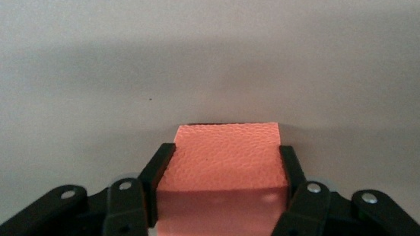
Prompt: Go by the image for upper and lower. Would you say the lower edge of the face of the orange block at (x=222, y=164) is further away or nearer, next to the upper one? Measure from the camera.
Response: Nearer

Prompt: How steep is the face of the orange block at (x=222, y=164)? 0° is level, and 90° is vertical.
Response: 85°

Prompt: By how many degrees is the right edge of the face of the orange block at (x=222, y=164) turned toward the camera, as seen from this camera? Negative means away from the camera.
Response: 4

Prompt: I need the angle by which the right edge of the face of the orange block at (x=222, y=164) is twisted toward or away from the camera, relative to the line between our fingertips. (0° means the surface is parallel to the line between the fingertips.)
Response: Away by 1°

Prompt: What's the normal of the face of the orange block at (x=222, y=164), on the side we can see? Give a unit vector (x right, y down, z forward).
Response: (-0.06, -0.87, -0.49)

